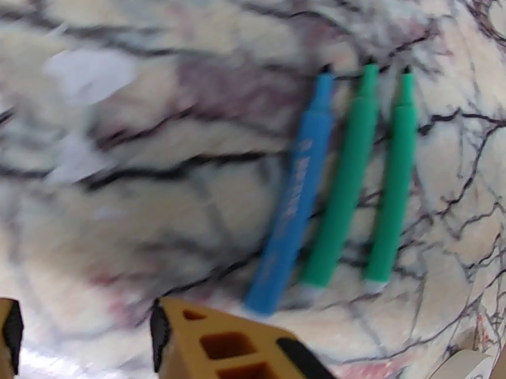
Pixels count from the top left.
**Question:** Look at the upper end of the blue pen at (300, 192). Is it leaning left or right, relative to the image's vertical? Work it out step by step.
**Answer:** Ends: upper (327, 65); lower (256, 313)
Result: right

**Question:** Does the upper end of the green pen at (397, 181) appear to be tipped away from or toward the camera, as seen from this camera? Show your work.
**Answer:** Ends: upper (405, 67); lower (372, 292)
Axis, lower to upper (right, down, forward): [0.21, -0.97, 0.09]
Result: away

